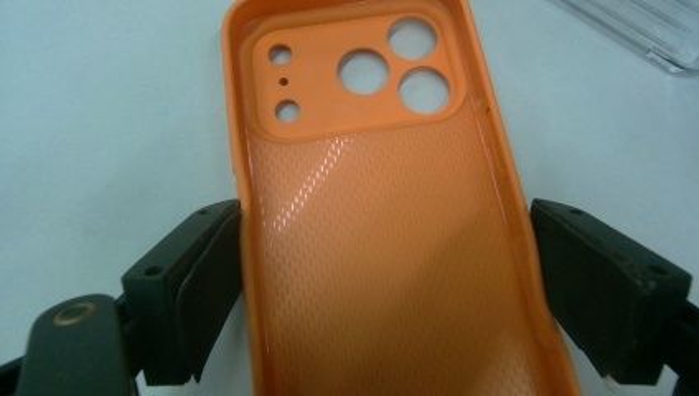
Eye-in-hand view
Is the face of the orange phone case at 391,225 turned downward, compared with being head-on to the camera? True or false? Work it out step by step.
Normal (right, down, forward): x=-0.02, y=-0.24, z=-0.97
Result: false
